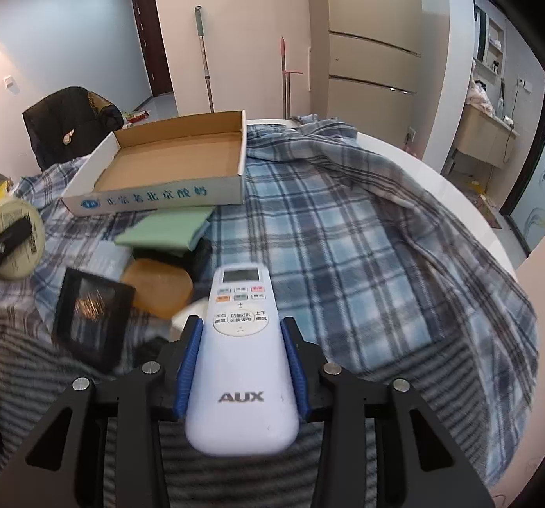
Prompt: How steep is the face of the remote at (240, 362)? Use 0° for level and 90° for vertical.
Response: 28 degrees

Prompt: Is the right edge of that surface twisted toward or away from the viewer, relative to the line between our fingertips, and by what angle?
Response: 4 degrees toward the viewer

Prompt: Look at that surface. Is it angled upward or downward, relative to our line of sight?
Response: upward

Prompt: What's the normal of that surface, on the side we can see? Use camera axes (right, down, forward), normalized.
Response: x=-0.01, y=-0.91, z=-0.42

